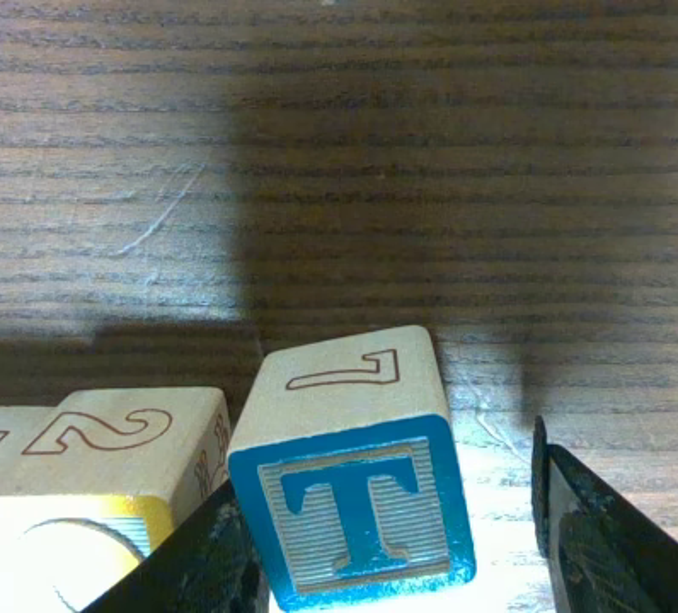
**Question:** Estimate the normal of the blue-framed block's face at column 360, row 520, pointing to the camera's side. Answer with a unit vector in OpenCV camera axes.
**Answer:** (-0.04, 0.24, -0.97)

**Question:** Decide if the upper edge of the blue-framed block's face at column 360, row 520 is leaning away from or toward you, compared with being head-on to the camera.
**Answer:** Toward me.

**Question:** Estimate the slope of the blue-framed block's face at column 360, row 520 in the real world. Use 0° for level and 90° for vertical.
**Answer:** 6 degrees.

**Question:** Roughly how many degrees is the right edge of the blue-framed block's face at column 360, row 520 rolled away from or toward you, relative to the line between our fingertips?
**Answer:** 3 degrees away from me.

